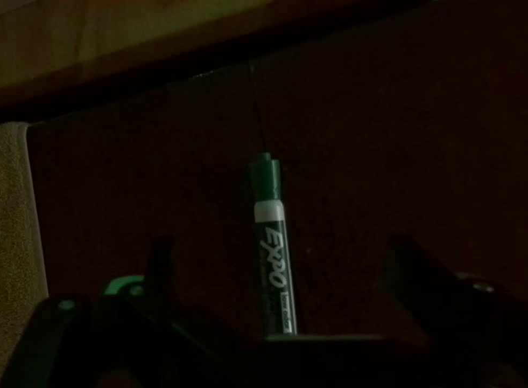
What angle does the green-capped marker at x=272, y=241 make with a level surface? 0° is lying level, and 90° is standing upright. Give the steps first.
Ends: upper x=263, y=153; lower x=282, y=335
Axis, lower to upper (right, down, forward): [-0.10, -0.99, 0.06]
Up: [-0.15, -0.05, -0.99]
Result: 0 degrees
